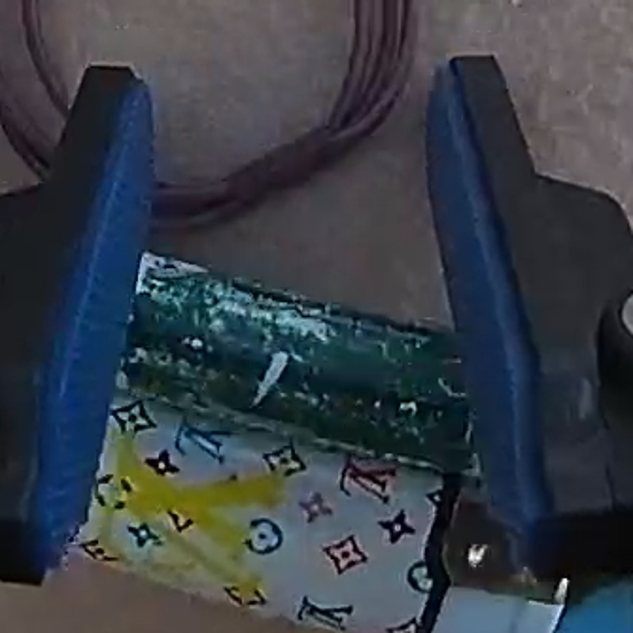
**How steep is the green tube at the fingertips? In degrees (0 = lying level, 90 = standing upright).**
3 degrees

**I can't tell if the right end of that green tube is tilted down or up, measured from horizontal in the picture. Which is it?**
down

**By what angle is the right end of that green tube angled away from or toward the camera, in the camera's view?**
1 degree away from the camera

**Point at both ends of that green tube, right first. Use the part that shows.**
488,420 and 124,313

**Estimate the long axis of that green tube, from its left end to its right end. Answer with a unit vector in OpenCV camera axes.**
(0.96, 0.29, 0.01)

